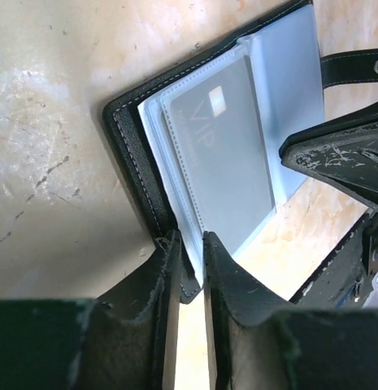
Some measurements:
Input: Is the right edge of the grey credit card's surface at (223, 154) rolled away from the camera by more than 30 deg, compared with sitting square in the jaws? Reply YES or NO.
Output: YES
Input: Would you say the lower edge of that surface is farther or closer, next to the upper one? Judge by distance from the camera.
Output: Farther
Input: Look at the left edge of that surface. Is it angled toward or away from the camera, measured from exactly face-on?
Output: Toward the camera
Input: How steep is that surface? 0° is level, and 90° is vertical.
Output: 1 deg
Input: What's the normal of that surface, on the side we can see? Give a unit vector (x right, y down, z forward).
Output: (0.71, 0.19, -0.67)
